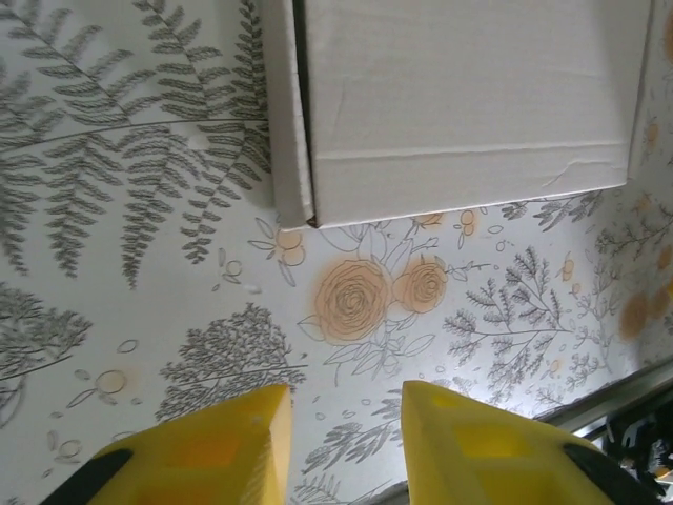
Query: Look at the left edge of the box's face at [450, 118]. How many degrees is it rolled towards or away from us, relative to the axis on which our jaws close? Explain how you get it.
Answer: Normal (right, down, forward): [0.48, 0.20, -0.86]
Line between the fingertips: [1.00, -0.02, -0.02]
Result: 30° towards
